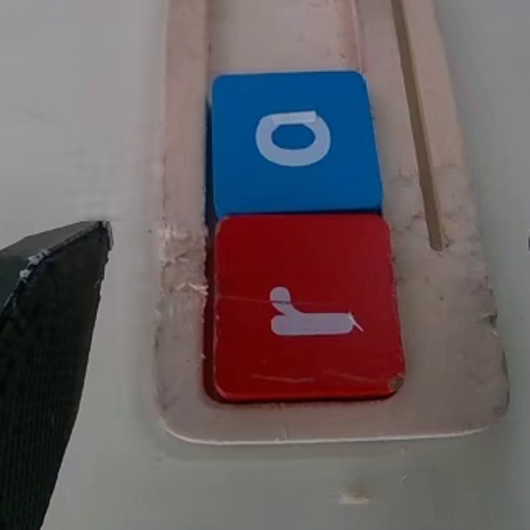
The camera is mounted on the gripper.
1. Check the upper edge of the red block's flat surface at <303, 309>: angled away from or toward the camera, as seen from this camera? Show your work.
Normal (right, down, forward): (0.00, -0.26, -0.97)
Result: away
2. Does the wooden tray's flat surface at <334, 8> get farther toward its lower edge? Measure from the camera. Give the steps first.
Normal (right, down, forward): (0.03, -0.33, -0.94)
Result: nope
